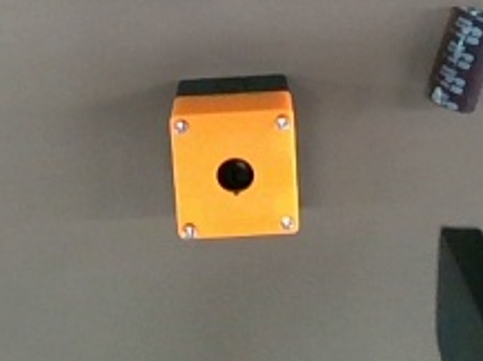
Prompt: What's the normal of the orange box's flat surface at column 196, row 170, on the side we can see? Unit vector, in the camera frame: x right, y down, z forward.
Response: (-0.01, 0.42, -0.91)

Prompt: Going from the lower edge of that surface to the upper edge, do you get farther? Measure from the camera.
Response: no

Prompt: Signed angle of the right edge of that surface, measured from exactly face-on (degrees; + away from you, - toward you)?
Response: -3

